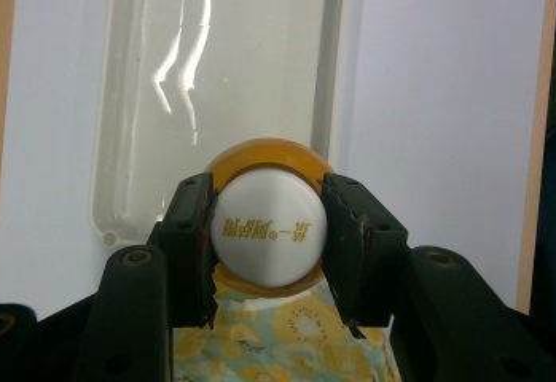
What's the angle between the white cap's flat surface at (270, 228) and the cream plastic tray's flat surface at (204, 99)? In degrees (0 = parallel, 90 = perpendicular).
6°.
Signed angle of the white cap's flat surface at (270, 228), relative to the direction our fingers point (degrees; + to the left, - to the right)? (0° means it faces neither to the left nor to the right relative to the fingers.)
4
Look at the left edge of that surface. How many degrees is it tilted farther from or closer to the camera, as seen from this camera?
2° closer.
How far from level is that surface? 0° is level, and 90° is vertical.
6°.
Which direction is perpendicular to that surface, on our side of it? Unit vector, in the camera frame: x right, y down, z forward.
[0.06, 0.04, -1.00]
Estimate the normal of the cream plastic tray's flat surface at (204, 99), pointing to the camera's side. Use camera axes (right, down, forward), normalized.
[-0.03, 0.00, -1.00]
